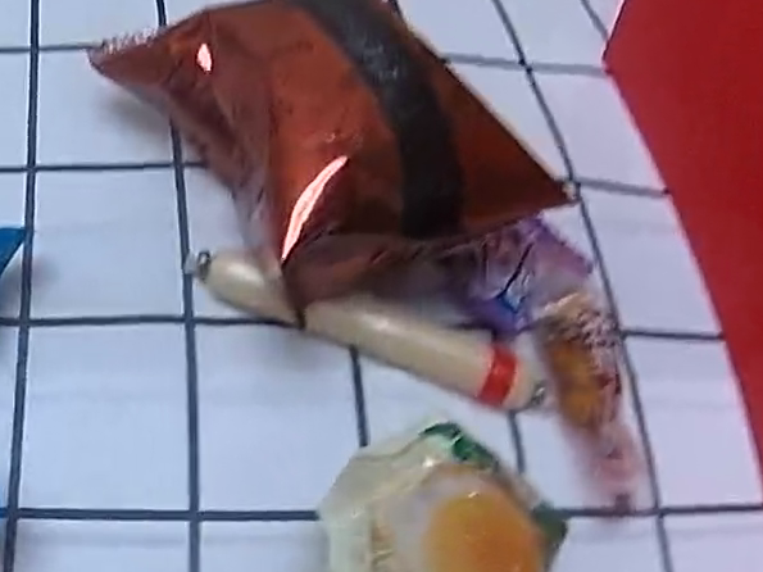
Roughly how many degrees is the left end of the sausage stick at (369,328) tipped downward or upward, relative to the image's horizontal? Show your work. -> Ends: left (190,268); right (544,394)
Result: 20 degrees up.
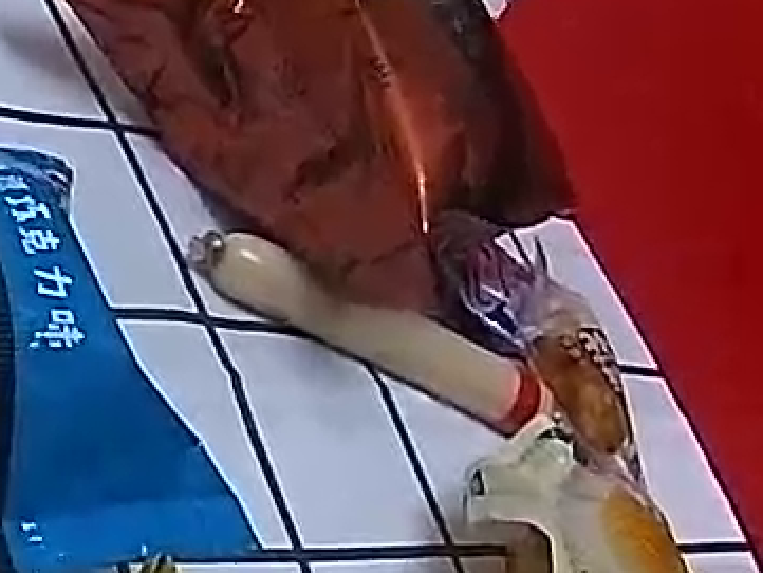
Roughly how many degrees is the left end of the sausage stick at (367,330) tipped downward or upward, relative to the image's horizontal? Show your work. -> Ends: left (191,248); right (539,415)
Result: 26 degrees up.
